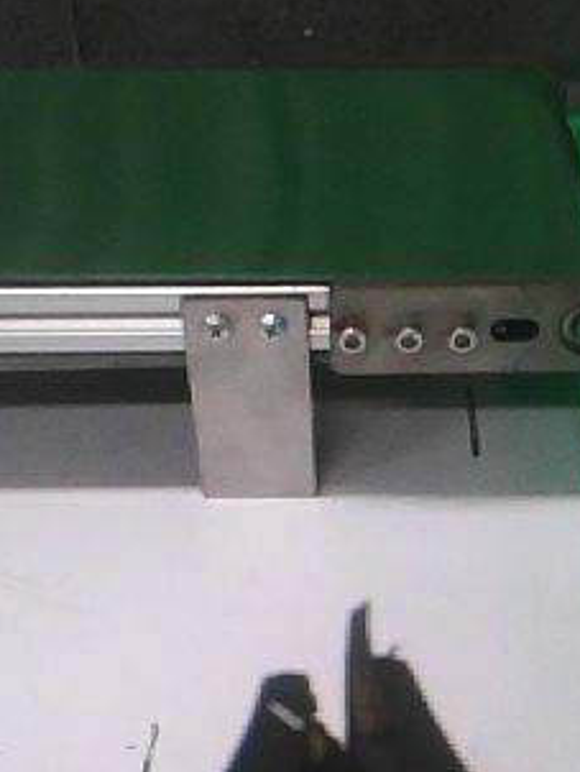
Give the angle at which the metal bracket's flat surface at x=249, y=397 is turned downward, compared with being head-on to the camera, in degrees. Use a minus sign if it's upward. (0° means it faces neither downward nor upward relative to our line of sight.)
35
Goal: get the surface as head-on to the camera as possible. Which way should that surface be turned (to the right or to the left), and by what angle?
turn it 4° to the right
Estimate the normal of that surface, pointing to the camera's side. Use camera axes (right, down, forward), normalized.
(-0.04, 0.57, -0.82)
